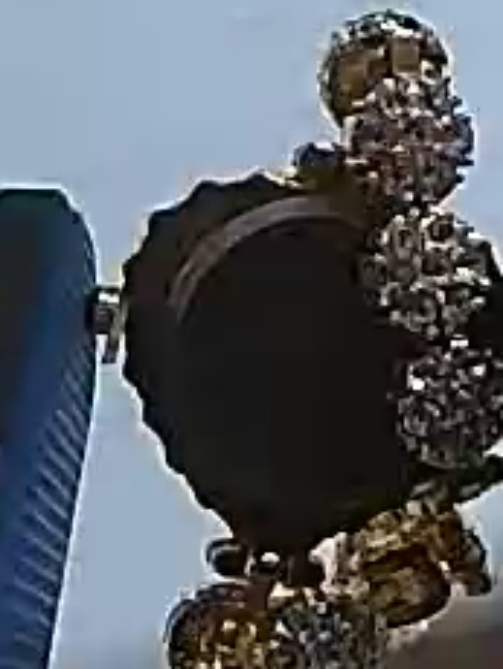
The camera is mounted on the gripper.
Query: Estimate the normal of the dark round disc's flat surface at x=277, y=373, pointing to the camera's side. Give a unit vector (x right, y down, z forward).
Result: [0.01, 0.16, -0.99]
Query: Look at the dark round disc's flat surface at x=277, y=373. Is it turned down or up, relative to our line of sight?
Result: down
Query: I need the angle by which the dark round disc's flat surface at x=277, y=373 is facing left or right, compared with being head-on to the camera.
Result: 1° right
